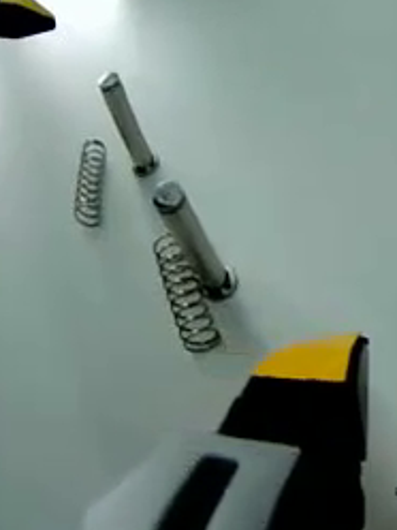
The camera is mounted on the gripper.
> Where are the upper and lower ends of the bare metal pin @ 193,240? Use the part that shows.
161,183 and 229,296
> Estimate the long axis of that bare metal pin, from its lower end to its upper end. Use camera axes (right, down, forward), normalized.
[-0.34, -0.51, -0.79]
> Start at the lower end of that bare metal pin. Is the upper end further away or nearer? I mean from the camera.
nearer
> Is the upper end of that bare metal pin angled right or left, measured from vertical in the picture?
left
